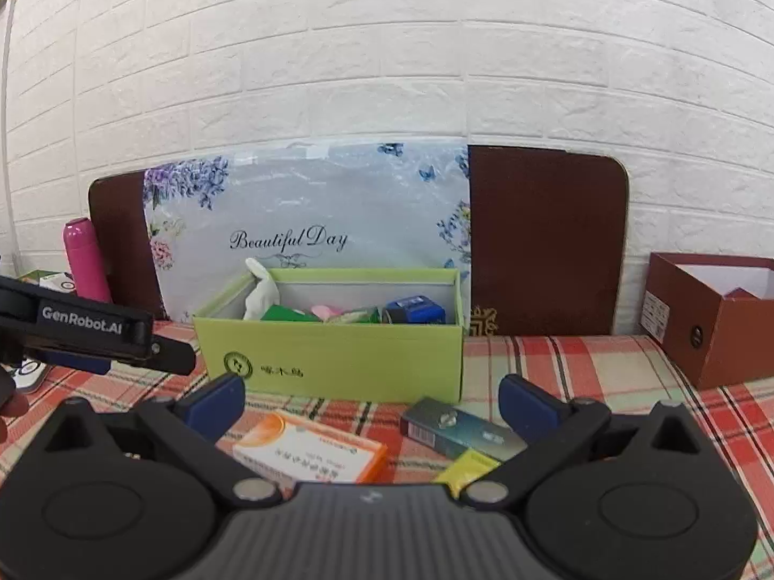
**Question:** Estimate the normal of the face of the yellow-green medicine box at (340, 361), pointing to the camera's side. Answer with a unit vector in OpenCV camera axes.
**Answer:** x=-0.14, y=0.39, z=-0.91

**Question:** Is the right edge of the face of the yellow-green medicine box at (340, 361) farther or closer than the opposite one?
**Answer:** Closer

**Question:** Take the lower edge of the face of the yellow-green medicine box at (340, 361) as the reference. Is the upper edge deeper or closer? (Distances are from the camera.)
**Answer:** Closer

